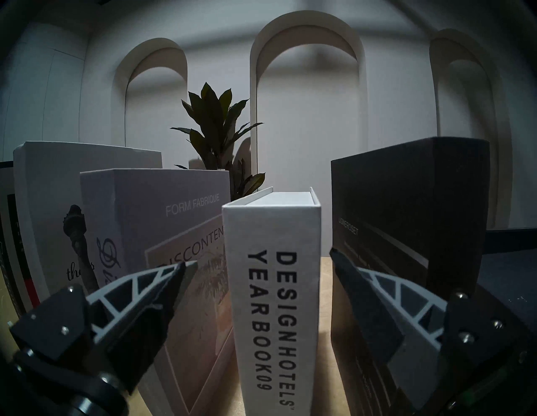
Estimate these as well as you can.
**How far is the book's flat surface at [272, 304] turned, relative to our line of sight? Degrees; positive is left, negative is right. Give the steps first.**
Normal (right, down, forward): (-0.17, 0.17, -0.97)
Result: 11

